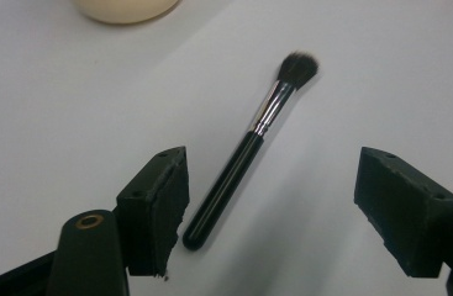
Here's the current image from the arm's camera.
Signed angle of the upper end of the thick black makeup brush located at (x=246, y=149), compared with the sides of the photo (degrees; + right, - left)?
31
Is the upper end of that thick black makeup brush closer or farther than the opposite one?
Farther
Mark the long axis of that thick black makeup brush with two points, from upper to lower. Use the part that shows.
(x=305, y=52) and (x=186, y=247)
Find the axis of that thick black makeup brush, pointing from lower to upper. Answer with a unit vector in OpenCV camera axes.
x=0.51, y=-0.79, z=0.34
